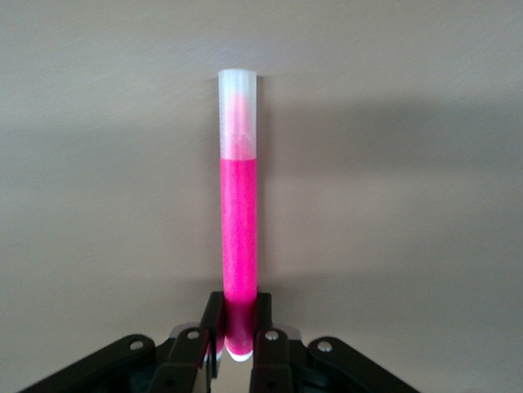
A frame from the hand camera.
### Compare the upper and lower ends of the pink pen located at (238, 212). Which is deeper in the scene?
The lower end.

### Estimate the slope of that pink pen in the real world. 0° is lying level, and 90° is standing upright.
8 degrees.

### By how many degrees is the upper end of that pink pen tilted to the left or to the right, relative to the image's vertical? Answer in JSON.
{"direction": "none", "degrees": 0}

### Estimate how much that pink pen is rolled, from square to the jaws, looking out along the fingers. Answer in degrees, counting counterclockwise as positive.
-1

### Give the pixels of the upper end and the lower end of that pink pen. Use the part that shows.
(237, 69) and (240, 360)

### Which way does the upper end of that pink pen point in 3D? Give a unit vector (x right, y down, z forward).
x=0.00, y=-0.99, z=-0.15

